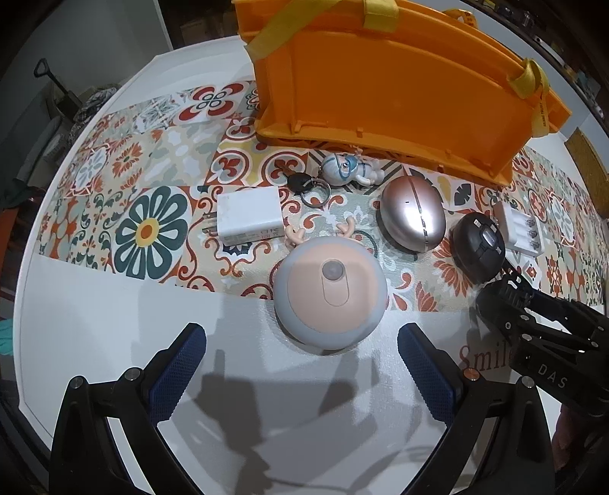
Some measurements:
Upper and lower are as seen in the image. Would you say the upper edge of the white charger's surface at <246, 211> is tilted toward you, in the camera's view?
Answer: no
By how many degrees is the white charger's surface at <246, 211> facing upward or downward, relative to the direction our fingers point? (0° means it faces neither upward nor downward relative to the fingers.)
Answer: 33 degrees up
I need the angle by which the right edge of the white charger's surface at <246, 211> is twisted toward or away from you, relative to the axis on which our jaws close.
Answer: 1 degree away
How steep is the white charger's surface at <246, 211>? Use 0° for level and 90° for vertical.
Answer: 2 degrees
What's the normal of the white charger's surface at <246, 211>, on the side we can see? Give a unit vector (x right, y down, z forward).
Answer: x=0.04, y=-0.36, z=-0.93
